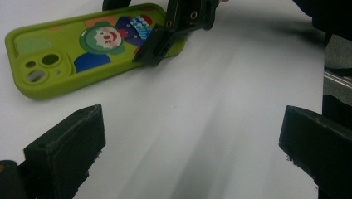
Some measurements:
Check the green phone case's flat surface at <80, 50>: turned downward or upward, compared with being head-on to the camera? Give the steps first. Normal (right, down, forward): x=0.14, y=-0.51, z=-0.85
Result: up
